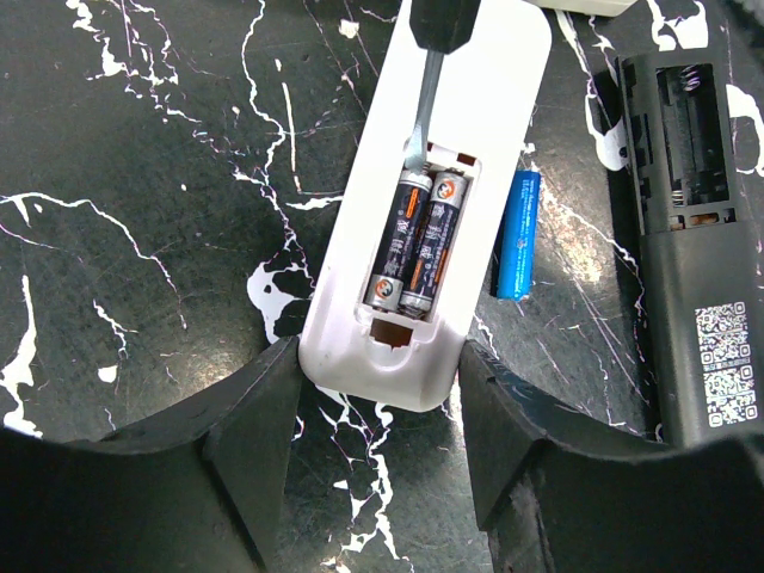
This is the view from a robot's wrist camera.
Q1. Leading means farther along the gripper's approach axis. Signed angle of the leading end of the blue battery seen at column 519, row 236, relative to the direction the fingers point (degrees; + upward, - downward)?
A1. 43

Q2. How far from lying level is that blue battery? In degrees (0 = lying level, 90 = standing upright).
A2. 2 deg

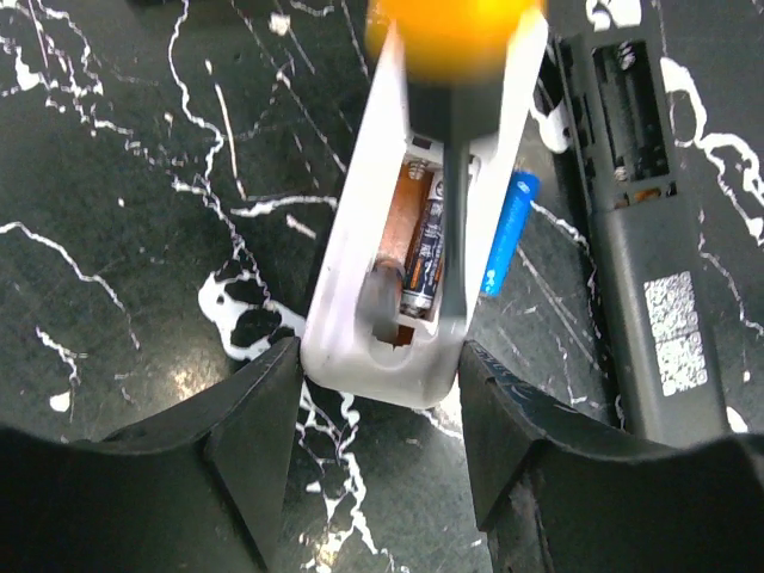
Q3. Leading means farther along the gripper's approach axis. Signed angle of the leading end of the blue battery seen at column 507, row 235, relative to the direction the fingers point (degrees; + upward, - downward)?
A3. 43

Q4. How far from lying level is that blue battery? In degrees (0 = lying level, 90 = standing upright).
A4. 3 deg

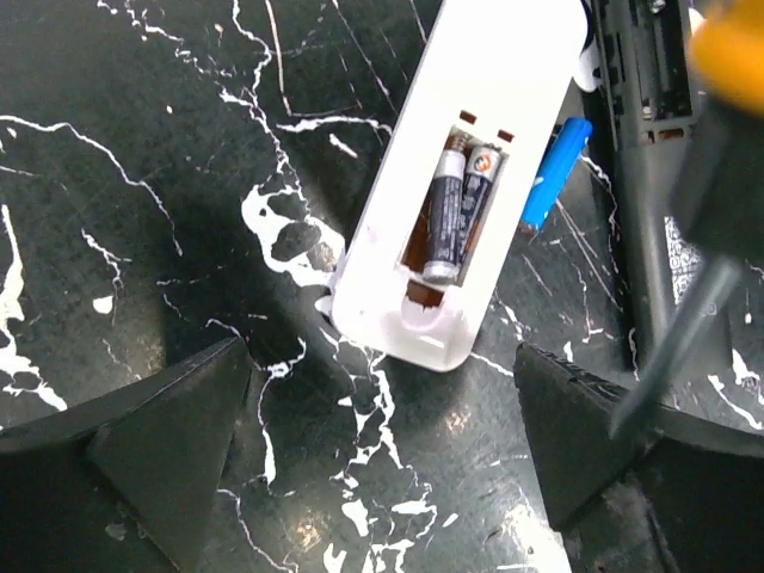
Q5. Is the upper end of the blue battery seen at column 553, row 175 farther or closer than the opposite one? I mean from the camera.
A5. farther

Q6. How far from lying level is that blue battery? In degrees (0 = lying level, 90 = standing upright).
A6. 2 deg

